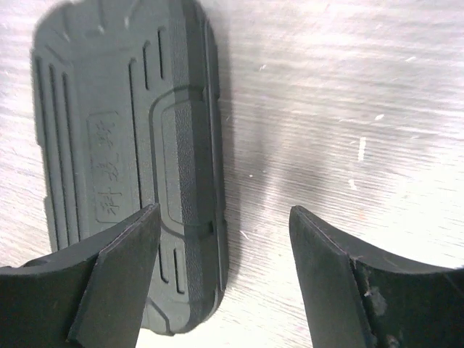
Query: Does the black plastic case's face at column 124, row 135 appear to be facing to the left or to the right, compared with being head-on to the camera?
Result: left
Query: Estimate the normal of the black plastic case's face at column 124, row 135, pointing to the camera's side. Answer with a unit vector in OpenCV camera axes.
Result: (-0.31, 0.09, -0.95)
